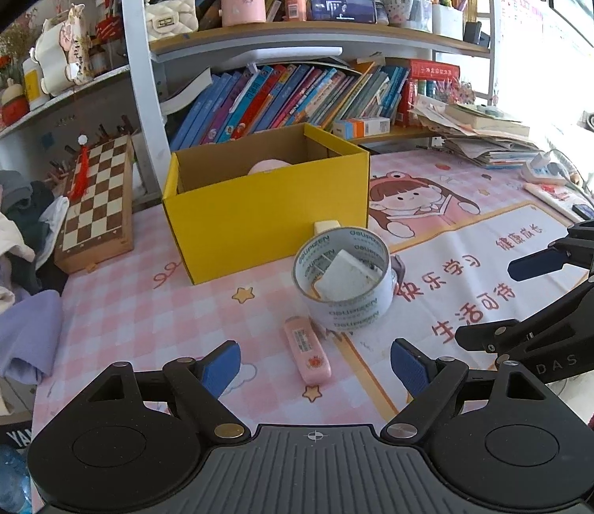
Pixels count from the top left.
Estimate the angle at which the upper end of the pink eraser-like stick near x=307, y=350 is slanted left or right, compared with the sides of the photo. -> 20° left
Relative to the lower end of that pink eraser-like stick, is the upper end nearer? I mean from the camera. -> No
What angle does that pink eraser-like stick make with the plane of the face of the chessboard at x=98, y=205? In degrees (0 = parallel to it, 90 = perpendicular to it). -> 28°
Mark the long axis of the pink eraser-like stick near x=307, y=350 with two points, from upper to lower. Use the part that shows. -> x=295, y=315 and x=320, y=384
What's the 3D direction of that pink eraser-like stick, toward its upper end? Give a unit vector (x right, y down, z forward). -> x=-0.24, y=-0.54, z=0.81
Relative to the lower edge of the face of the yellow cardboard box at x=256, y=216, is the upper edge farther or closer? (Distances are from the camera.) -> Closer
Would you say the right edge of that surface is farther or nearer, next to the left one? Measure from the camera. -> Farther
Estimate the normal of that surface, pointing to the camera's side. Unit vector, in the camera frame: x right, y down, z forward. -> x=0.33, y=0.56, z=-0.76
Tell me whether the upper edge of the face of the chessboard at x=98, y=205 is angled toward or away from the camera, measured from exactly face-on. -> Away
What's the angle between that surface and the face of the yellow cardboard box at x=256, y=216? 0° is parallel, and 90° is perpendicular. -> 65°
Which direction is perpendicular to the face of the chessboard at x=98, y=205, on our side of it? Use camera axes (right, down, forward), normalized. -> x=0.06, y=-0.48, z=-0.88
